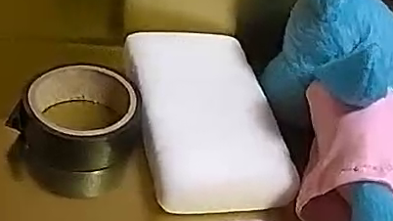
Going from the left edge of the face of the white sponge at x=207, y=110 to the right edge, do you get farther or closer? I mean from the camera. farther
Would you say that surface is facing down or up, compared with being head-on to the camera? up
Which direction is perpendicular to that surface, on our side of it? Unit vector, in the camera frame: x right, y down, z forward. (0.20, -0.71, -0.68)
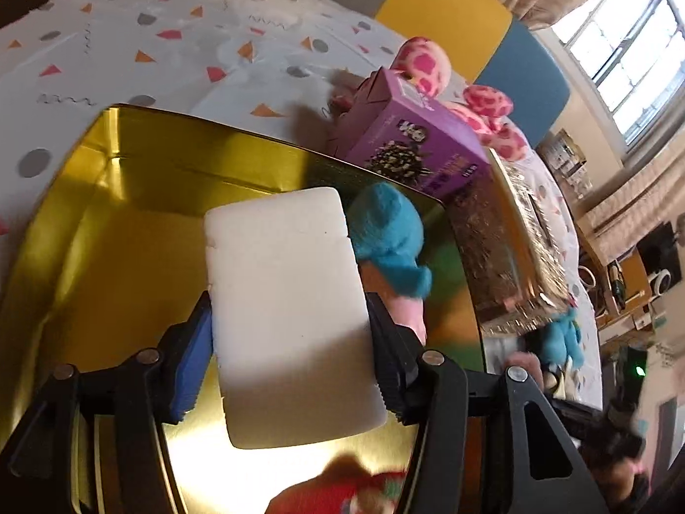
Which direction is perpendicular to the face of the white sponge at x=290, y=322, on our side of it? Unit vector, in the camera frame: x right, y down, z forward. (0.08, -0.32, -0.95)
